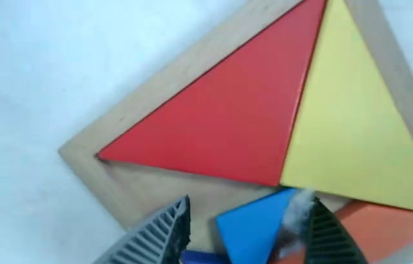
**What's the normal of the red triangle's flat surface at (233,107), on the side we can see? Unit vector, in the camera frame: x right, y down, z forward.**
[-0.01, 0.17, -0.99]

